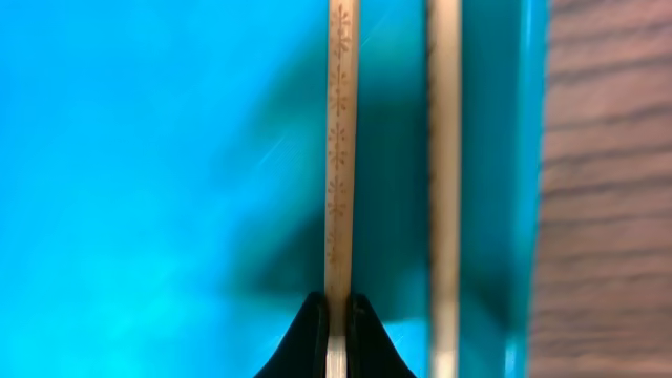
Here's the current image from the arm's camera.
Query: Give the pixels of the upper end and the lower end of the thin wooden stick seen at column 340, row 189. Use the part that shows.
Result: column 344, row 0 and column 335, row 377
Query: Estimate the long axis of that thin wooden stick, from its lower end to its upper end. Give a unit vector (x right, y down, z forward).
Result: (0.02, -0.98, -0.18)
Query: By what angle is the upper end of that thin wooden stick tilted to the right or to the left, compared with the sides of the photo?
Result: right by 1°
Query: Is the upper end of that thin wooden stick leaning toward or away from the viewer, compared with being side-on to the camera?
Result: toward
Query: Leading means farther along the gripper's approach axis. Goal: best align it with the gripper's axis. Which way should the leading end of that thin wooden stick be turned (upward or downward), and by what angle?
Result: turn it down by 75°
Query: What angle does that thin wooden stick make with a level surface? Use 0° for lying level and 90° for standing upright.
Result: 2°
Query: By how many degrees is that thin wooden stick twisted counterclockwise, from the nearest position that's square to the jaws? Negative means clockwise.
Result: -1
